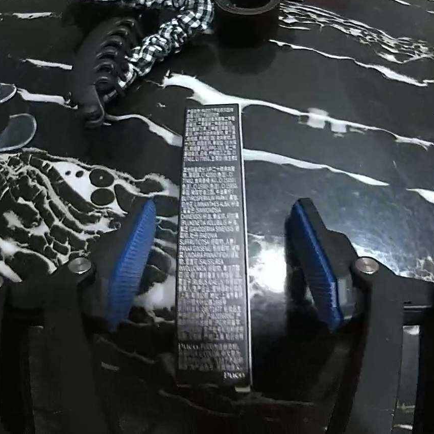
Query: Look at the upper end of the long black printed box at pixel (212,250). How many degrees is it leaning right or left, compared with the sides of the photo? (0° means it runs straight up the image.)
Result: 0°
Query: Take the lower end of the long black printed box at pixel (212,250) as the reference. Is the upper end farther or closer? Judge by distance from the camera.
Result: Farther
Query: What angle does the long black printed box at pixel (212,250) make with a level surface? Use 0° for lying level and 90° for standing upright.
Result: 0°
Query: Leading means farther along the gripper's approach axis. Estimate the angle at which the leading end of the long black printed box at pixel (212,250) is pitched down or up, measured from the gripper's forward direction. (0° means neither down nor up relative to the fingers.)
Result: 40° up
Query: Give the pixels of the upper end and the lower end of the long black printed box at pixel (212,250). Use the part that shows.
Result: (214,104) and (212,393)
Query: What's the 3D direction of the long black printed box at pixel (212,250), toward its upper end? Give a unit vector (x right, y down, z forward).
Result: (0.01, -0.95, 0.31)
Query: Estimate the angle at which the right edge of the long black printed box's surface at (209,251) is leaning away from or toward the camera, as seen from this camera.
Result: 6° toward
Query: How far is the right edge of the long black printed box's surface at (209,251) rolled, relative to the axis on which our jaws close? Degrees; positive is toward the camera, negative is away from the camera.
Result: 4
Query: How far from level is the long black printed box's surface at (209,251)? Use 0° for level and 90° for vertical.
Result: 1°
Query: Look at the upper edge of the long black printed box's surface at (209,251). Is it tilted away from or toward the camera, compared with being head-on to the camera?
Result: Away
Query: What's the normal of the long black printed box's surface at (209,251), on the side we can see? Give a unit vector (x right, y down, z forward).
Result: (-0.08, -0.31, -0.95)
